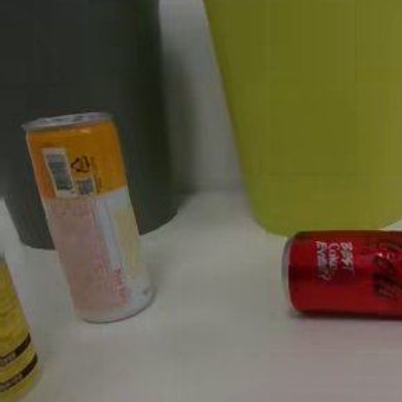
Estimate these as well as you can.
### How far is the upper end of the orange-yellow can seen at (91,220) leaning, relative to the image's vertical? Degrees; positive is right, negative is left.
-15

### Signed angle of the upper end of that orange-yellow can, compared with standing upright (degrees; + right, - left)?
-1

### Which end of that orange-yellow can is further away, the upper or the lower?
lower

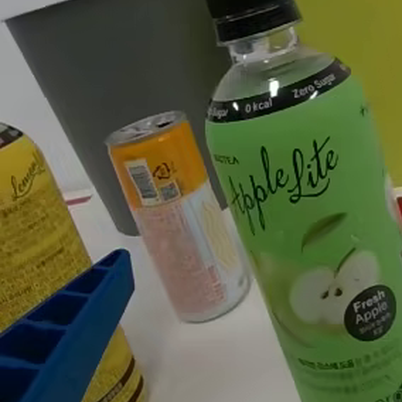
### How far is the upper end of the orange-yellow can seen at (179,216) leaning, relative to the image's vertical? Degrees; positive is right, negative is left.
-21

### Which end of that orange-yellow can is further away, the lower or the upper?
lower

